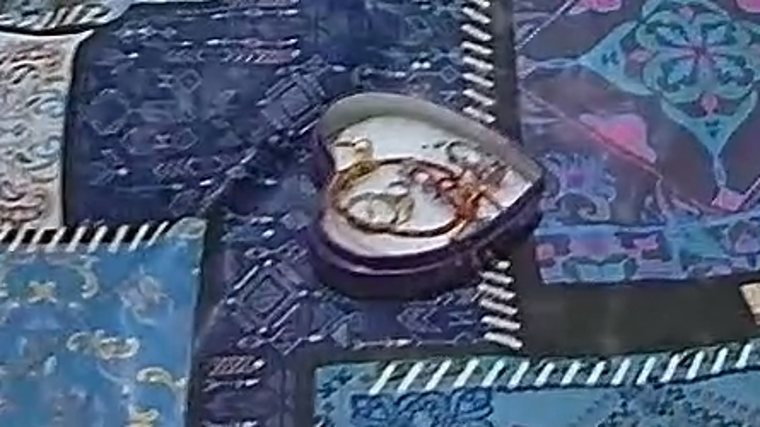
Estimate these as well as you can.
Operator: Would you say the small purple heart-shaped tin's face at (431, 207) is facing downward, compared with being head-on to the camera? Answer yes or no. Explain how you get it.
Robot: Normal (right, down, forward): x=-0.01, y=-0.62, z=-0.79
Result: No.
